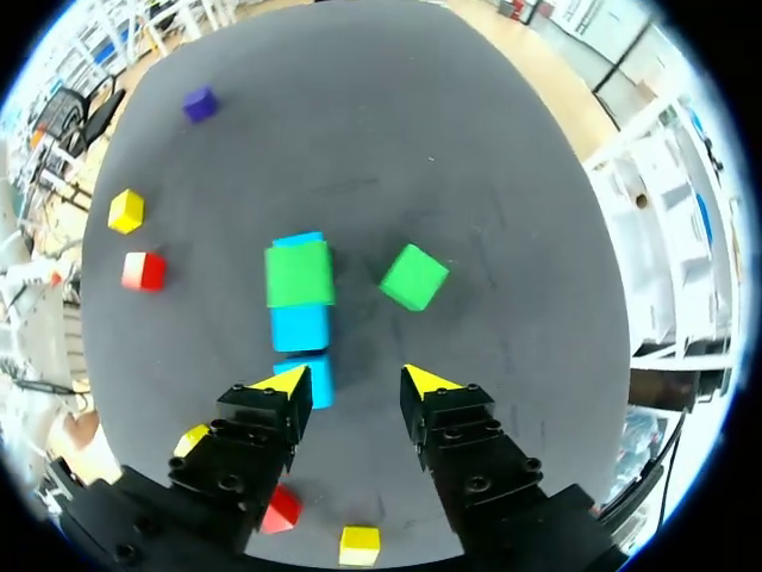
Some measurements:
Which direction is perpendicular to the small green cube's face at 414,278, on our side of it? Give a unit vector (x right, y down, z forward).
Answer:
[0.08, -0.11, -0.99]
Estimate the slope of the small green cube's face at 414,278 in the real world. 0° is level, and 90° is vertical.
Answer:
1 deg.
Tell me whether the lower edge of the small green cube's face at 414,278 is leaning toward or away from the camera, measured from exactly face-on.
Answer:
Toward the camera.
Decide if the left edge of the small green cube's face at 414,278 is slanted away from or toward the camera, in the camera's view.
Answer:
Toward the camera.
